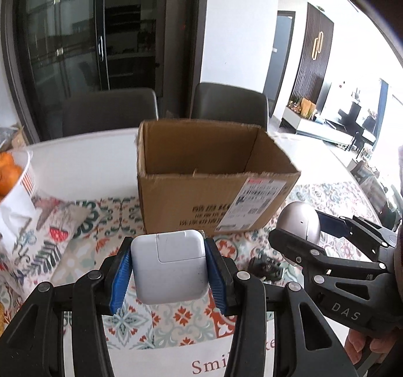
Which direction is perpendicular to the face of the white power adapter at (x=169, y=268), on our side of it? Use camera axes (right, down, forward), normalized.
x=0.16, y=-0.30, z=-0.94
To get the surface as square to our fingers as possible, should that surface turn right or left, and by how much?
turn it 2 deg right
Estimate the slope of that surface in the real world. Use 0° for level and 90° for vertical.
25 deg
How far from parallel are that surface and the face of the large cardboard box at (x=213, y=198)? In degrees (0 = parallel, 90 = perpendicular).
64 deg
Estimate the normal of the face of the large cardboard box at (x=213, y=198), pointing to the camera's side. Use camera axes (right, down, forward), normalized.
x=0.21, y=0.73, z=-0.66
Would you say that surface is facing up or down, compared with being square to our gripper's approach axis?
down
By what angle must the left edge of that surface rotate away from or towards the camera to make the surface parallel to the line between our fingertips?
turn it 5 deg away from the camera
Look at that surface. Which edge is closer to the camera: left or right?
left
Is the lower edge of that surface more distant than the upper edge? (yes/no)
yes
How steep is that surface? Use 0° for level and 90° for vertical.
88 deg
